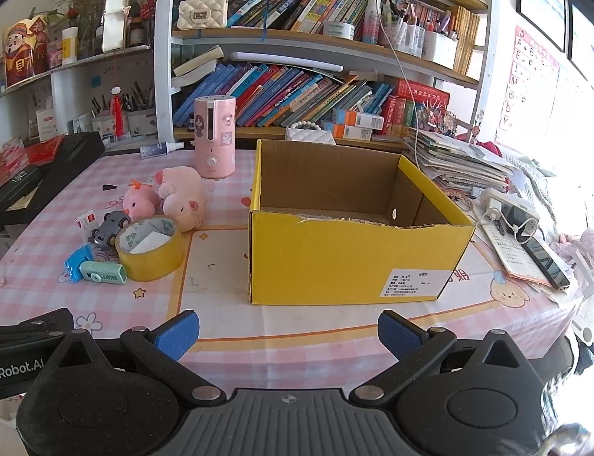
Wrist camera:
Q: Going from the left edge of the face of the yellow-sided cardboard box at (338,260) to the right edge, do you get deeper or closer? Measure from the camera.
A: Deeper.
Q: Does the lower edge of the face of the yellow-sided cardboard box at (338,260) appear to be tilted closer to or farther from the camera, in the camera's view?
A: Farther from the camera.
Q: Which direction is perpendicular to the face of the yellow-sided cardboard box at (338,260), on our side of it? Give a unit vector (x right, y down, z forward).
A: (0.09, 0.58, -0.81)
